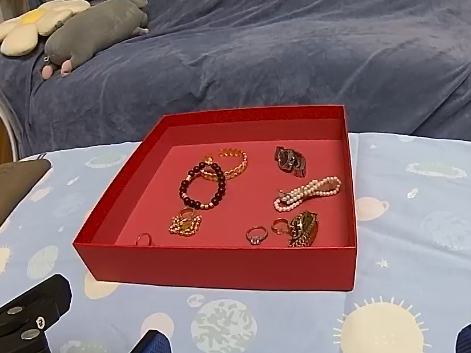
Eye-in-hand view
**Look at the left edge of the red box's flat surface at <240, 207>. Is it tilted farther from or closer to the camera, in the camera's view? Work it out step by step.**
Normal (right, down, forward): (-0.17, -0.81, -0.57)
Result: Farther from the camera.

